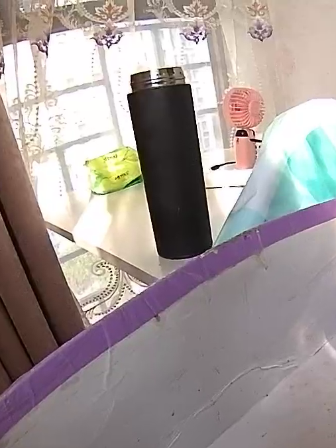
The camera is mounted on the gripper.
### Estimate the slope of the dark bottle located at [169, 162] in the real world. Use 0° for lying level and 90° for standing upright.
84°

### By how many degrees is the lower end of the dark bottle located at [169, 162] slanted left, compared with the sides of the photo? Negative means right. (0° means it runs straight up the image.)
-7

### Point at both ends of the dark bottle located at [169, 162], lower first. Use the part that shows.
[182, 258] and [158, 68]

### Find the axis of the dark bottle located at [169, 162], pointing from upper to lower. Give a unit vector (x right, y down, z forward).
x=0.14, y=0.96, z=0.26

